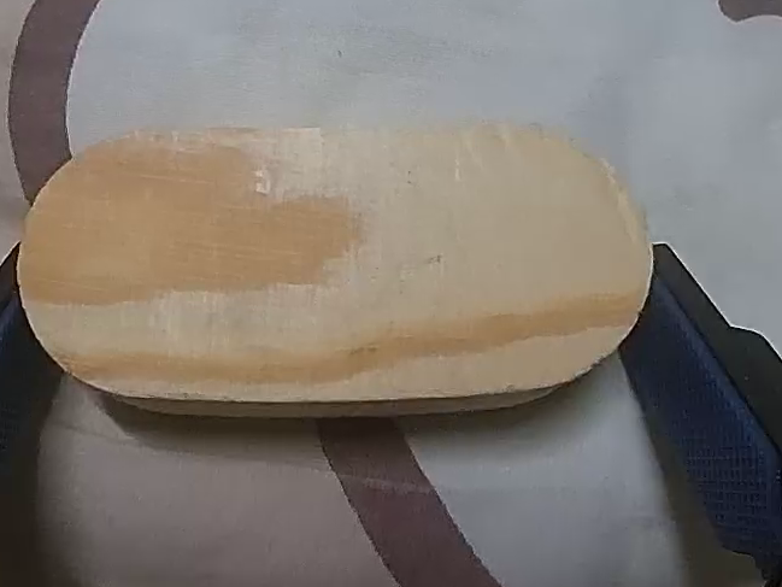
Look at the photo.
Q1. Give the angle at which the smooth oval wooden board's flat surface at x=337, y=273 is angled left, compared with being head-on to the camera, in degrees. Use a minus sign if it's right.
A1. 0

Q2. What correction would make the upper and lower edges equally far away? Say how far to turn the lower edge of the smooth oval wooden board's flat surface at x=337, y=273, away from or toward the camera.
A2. Turn it 12° away from the camera.

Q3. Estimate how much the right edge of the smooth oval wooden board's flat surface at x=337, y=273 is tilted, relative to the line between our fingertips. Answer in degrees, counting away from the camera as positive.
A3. 0

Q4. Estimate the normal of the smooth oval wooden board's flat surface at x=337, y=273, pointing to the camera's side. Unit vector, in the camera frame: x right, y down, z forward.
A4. [0.06, -0.19, -0.98]

